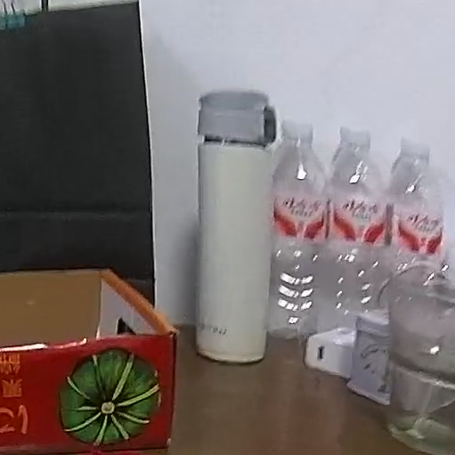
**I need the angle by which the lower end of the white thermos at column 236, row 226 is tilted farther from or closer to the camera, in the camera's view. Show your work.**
Ends: lower column 231, row 363; upper column 234, row 89
Axis, upper to lower (right, down, forward): [-0.04, 1.00, 0.08]
Result: farther from the camera by 5 deg

